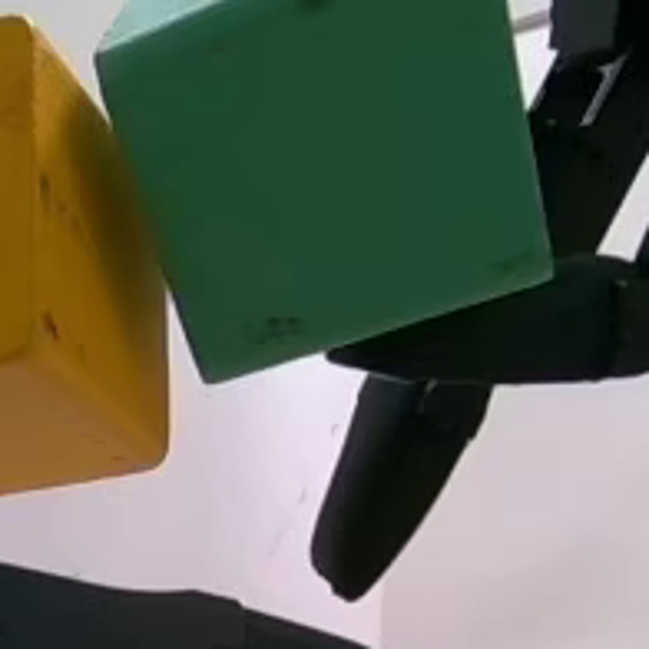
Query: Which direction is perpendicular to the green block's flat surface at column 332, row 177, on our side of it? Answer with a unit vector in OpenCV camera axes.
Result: (-0.02, 0.38, -0.92)
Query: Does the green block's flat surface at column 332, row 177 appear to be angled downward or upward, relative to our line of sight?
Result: down
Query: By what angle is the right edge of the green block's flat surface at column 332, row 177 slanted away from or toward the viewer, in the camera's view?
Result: toward by 1°
